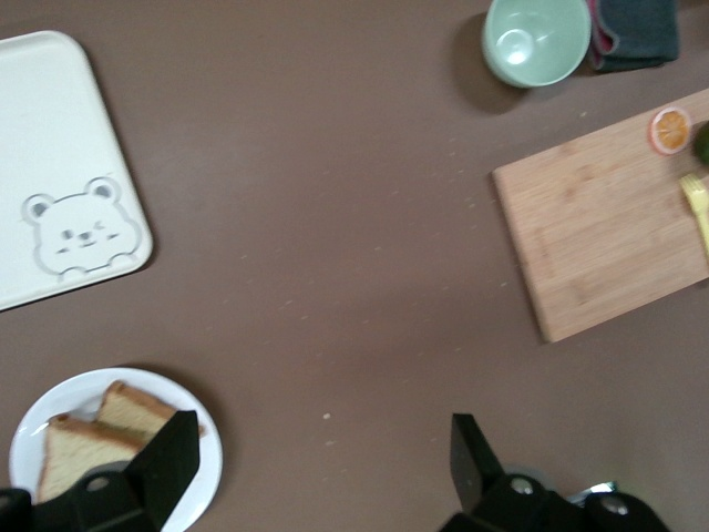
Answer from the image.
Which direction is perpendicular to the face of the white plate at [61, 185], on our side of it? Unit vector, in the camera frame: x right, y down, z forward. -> x=0.10, y=0.12, z=-0.99
